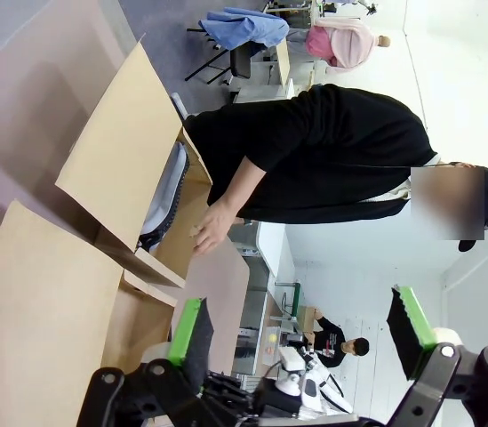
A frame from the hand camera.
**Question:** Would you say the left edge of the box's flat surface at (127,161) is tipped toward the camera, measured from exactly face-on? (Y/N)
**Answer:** Y

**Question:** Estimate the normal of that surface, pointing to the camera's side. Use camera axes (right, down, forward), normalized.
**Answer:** x=0.96, y=0.08, z=-0.26

